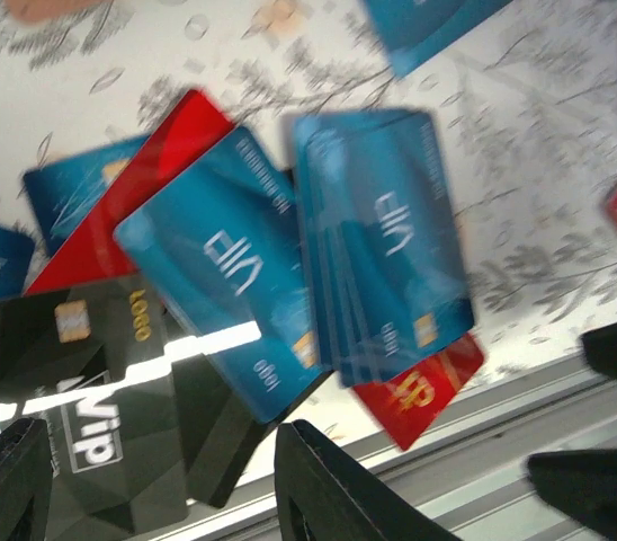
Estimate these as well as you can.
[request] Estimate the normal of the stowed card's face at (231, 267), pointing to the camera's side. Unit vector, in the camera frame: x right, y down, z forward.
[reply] [0.55, 0.10, -0.83]
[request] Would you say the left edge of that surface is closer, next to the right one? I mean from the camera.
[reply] yes
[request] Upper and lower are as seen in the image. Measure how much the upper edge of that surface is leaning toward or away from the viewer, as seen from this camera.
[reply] 6° toward
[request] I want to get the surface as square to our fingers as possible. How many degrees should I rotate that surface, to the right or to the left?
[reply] turn it 18° left
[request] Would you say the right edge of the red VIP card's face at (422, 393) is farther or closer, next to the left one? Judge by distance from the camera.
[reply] farther
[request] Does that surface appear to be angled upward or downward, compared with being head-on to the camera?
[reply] down
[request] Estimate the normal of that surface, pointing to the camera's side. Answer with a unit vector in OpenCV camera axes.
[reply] [0.57, 0.09, -0.81]
